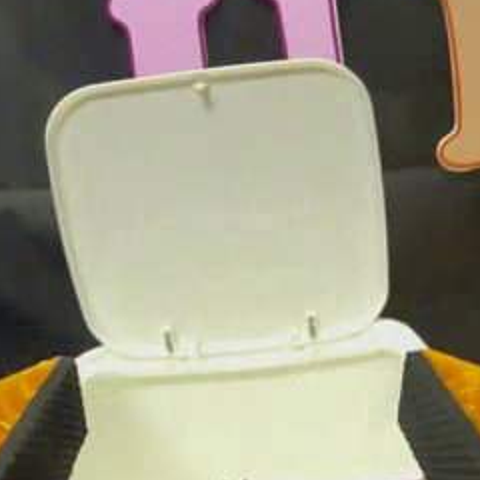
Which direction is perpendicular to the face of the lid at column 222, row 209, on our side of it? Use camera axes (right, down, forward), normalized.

[-0.01, 0.37, -0.93]

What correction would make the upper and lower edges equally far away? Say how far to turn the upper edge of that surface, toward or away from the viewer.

Turn it away from the viewer by 19 degrees

